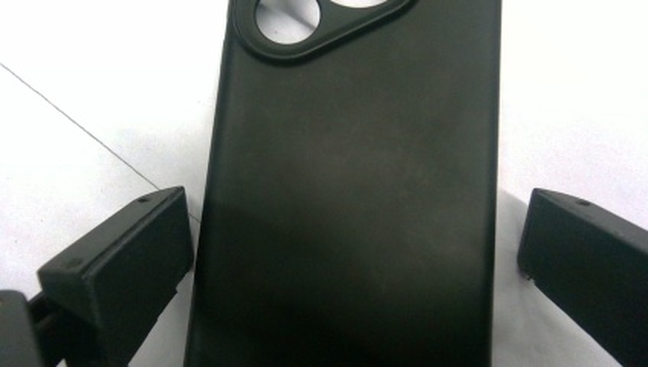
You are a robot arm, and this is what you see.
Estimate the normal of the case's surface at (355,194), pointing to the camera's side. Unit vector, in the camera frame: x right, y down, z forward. (-0.01, -0.07, -1.00)
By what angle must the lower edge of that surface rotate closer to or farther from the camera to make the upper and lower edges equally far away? Turn it farther from the camera by 2°
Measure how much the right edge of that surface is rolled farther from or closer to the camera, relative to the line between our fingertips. Closer to the camera by 1°
